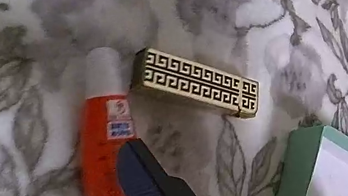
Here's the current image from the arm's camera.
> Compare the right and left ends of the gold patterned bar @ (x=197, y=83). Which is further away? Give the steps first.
Ends: right (x=259, y=104); left (x=133, y=63)
Axis, left to right (right, down, forward): (0.83, 0.24, 0.50)
Result: the right end
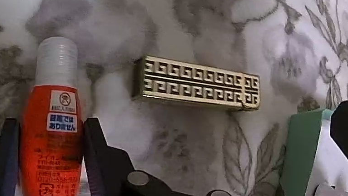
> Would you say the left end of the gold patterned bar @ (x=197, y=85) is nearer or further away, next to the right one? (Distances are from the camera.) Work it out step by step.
Ends: left (x=133, y=76); right (x=261, y=93)
Axis, right to left (right, down, forward): (-0.87, -0.11, -0.48)
Result: nearer
